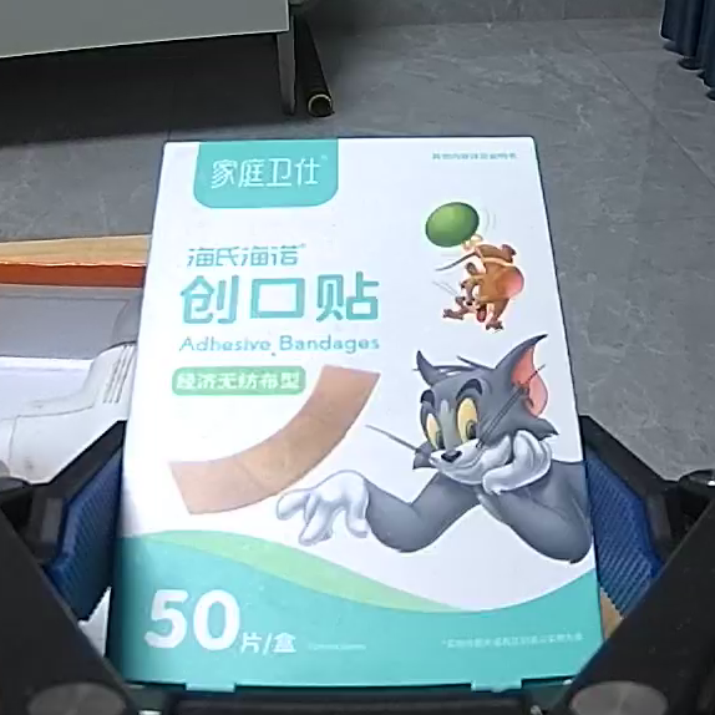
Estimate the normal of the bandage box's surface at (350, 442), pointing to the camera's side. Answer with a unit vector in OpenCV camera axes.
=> [-0.01, -0.49, -0.87]
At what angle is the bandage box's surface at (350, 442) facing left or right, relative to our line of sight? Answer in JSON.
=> {"direction": "left", "degrees": 1}
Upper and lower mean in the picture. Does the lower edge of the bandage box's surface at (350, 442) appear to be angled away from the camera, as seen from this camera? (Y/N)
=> N
